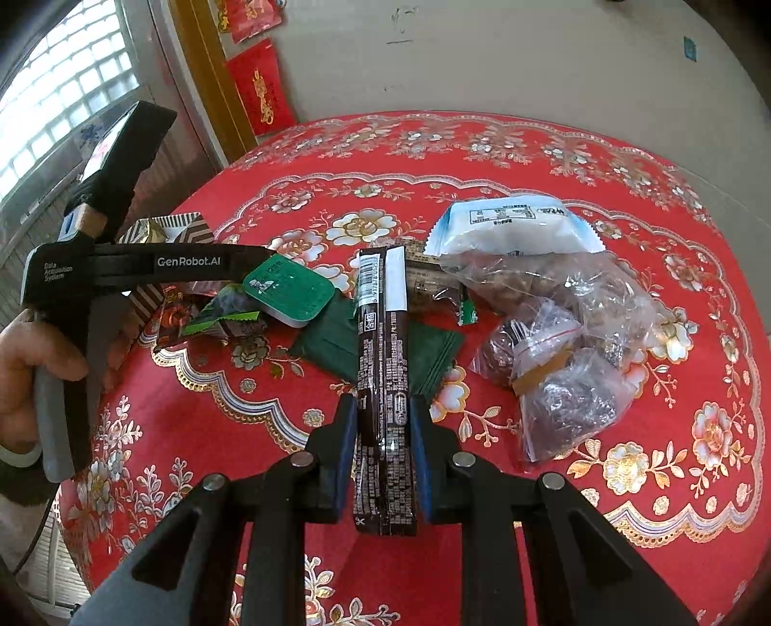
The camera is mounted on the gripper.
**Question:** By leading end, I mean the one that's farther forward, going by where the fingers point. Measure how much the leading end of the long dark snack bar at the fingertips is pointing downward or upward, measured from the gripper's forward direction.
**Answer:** Upward by 45 deg

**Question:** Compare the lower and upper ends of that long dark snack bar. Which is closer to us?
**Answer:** The lower end

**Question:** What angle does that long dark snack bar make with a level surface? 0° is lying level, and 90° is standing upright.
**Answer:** 6 deg

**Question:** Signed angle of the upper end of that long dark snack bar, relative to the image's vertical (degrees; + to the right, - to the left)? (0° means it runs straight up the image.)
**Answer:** -1

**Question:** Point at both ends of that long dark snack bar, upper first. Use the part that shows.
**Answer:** (382, 246) and (384, 535)

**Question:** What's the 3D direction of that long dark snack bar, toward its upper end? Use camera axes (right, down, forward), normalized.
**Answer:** x=-0.01, y=-0.84, z=0.54

